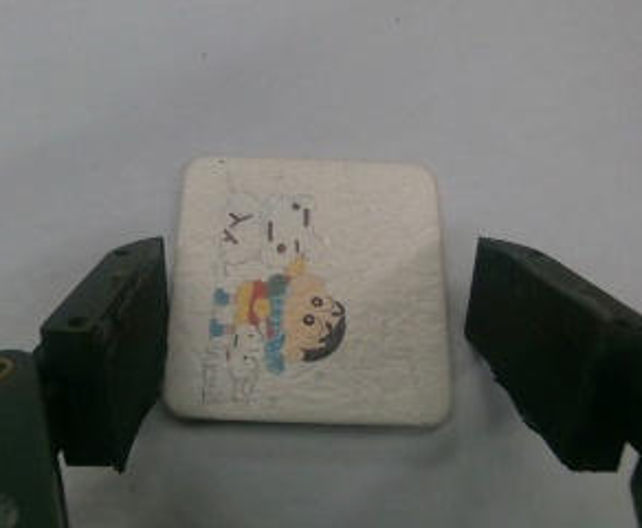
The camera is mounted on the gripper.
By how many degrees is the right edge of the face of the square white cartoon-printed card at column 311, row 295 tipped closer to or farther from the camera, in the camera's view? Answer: 4° farther from the camera
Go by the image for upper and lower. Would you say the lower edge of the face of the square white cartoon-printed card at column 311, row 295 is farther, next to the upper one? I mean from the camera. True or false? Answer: false
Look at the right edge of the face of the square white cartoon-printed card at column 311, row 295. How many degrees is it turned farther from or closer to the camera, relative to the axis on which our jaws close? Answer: 0°
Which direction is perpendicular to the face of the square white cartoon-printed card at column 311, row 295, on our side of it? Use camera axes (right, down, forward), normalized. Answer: [0.09, -0.30, -0.95]
